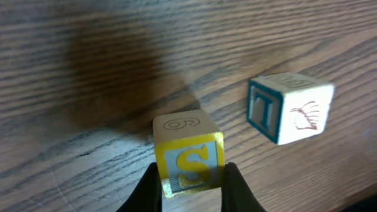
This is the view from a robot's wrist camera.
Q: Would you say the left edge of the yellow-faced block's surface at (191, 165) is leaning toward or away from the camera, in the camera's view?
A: toward
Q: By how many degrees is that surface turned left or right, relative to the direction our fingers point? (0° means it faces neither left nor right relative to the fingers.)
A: right by 10 deg
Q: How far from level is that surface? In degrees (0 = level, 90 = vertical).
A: 11 deg
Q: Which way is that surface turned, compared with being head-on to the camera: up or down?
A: down
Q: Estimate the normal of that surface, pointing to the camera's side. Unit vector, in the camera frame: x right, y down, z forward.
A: x=0.16, y=0.26, z=-0.95
